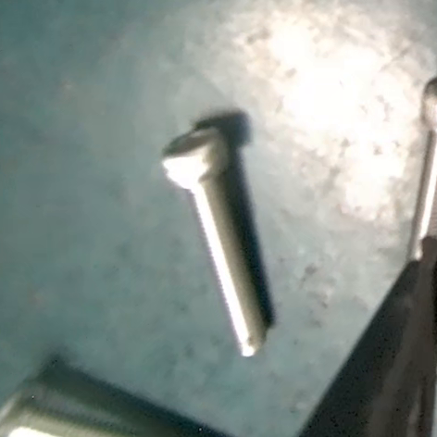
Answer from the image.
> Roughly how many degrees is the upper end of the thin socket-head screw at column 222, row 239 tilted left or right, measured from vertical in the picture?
left by 18 degrees
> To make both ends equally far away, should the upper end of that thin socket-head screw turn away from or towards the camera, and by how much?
turn it away from the camera by 29 degrees
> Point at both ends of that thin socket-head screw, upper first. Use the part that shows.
column 188, row 132 and column 258, row 352
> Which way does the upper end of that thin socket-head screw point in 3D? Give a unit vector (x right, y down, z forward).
x=-0.33, y=-0.83, z=-0.45
